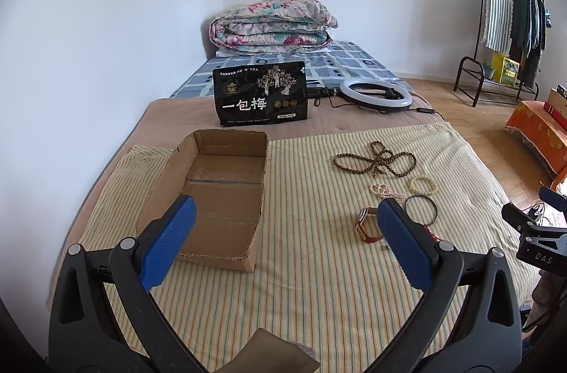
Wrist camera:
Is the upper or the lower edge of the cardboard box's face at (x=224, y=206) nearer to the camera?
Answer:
Lower.
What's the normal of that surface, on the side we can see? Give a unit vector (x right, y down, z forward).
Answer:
(-0.01, -0.65, -0.76)
